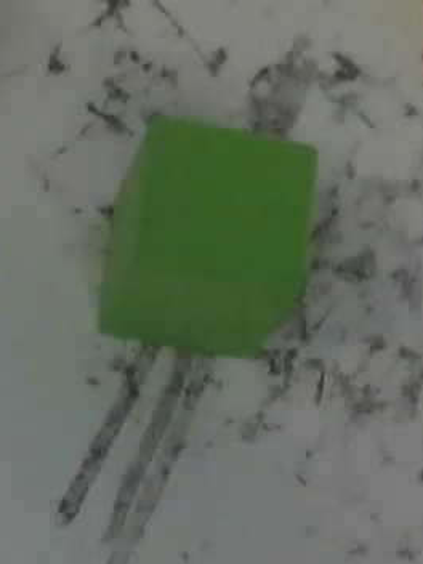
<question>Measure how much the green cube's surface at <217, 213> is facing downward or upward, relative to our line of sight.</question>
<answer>Upward by 27 deg.</answer>
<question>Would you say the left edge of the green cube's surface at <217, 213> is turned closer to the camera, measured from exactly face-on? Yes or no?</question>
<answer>Yes.</answer>
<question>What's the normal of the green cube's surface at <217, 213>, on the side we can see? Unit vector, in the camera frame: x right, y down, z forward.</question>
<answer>[0.24, -0.40, -0.88]</answer>
